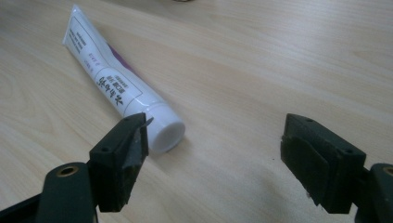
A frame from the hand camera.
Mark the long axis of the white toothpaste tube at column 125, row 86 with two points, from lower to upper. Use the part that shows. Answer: column 179, row 141 and column 57, row 16
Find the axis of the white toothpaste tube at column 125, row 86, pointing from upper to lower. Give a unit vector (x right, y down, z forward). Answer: [0.67, 0.57, -0.49]
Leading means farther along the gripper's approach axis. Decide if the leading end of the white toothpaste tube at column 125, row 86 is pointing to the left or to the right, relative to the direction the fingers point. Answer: left
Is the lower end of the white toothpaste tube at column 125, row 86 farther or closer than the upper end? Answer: closer
